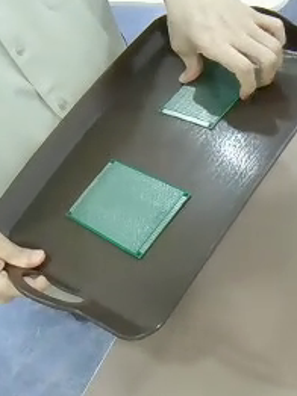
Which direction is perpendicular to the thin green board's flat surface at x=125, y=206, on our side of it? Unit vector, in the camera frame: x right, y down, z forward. x=-0.38, y=-0.55, z=-0.74
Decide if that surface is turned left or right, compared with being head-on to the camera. left
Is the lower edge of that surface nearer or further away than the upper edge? nearer
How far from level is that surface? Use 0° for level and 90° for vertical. 2 degrees
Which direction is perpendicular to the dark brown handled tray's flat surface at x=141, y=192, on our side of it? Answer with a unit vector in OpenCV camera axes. x=-0.39, y=-0.54, z=-0.74
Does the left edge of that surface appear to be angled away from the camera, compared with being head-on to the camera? yes
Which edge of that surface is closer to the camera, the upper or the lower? lower
